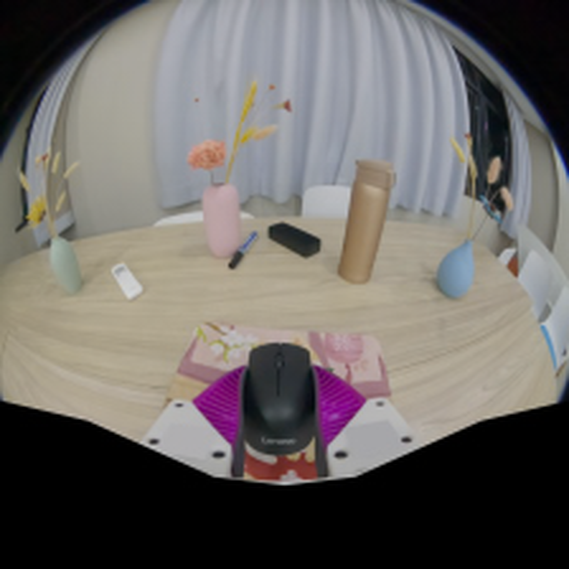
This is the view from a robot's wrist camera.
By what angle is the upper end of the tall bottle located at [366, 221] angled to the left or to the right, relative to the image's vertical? 11 deg to the right
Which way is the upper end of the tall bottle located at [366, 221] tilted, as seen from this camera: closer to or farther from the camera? closer to the camera
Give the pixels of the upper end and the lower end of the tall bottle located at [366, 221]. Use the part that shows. [376, 160] and [352, 282]
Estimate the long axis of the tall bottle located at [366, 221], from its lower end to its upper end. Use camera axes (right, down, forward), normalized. x=0.03, y=-0.78, z=-0.63
